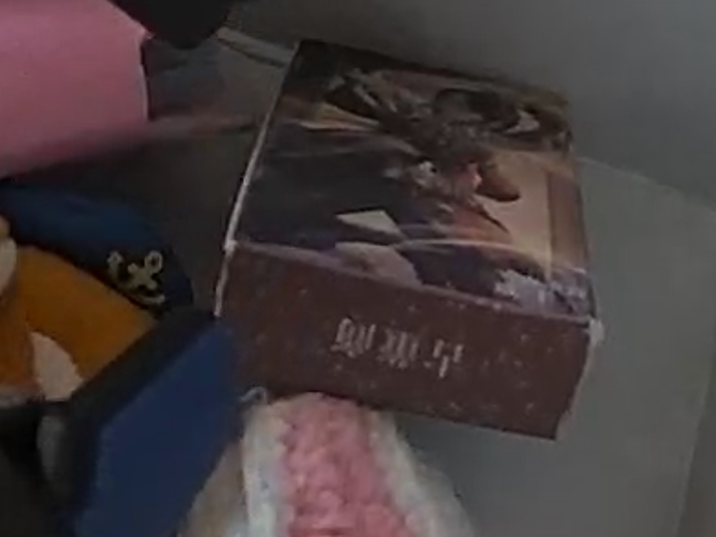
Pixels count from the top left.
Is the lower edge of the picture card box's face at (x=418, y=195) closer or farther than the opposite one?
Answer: closer
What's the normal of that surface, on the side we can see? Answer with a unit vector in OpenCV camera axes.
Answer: x=0.16, y=-0.83, z=-0.54
